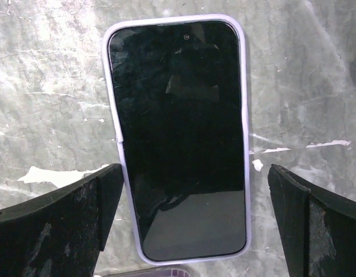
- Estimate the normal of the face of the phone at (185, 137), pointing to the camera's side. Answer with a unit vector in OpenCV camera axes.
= [-0.03, 0.28, -0.96]
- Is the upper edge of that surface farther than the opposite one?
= nope
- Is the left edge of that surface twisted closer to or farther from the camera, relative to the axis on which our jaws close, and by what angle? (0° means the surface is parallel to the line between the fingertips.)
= 5 degrees closer to the camera
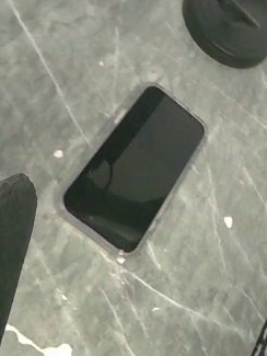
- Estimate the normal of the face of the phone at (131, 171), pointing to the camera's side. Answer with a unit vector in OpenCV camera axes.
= [0.37, -0.33, -0.87]
